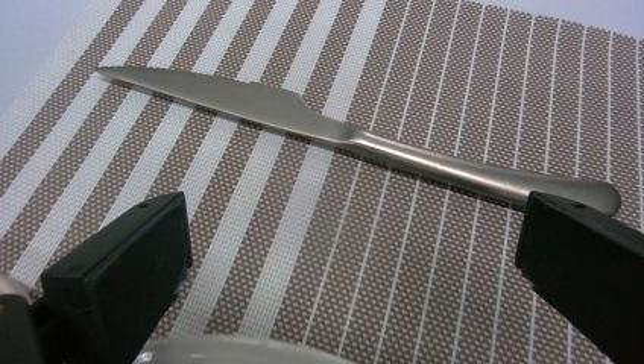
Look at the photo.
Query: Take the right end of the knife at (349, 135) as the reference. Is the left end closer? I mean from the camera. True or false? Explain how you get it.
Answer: Ends: left (99, 57); right (613, 219)
Axis, right to left (right, down, forward): [-0.94, -0.32, 0.14]
Result: false
